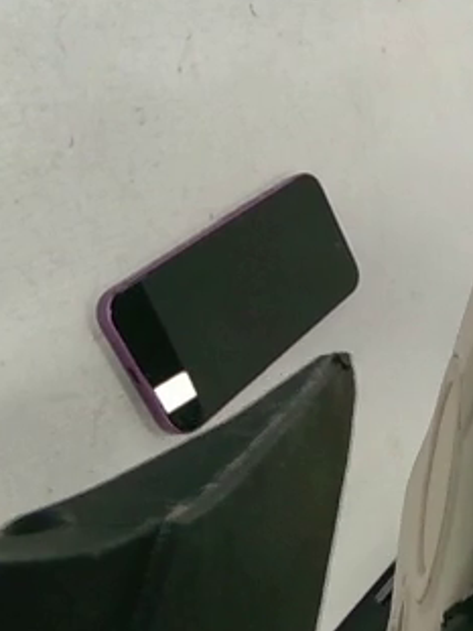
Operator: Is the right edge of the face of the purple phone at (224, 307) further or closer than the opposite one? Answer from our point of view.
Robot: Further.
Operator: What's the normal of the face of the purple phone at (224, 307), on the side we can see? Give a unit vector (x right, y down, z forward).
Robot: [0.65, -0.09, -0.76]
